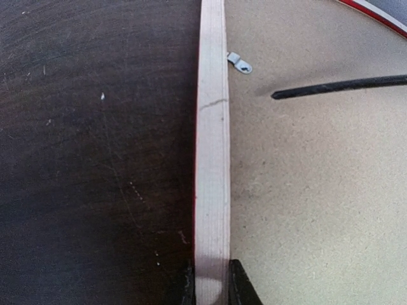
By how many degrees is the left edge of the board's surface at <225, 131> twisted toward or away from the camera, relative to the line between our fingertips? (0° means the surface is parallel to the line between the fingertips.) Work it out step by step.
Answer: Normal (right, down, forward): [0.06, -0.23, -0.97]
Line between the fingertips: [1.00, 0.00, -0.03]
Result: 5 deg toward
